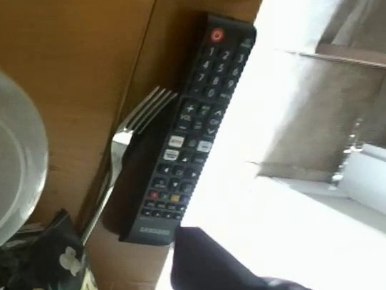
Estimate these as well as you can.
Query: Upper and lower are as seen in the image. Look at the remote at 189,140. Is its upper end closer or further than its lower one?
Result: Closer
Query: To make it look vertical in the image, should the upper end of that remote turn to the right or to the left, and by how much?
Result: Turn it 22 degrees left
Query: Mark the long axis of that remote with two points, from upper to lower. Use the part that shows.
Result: 237,20 and 145,250
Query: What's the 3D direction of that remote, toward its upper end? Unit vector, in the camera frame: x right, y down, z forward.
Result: x=0.33, y=-0.93, z=-0.15
